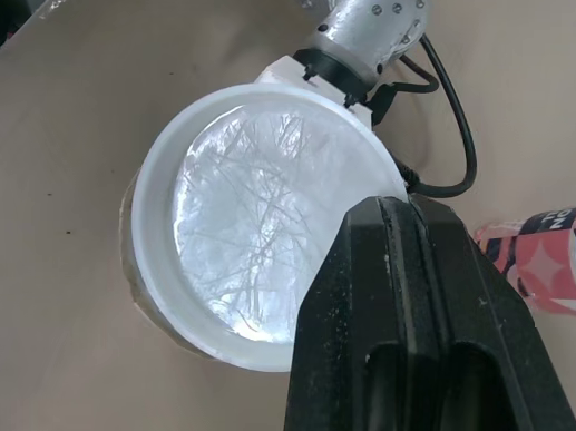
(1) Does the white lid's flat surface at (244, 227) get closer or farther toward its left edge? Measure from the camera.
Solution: farther
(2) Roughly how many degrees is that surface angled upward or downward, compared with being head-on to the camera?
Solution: 3 degrees down
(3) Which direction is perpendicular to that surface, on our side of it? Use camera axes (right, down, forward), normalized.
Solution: (-0.10, 0.03, -0.99)
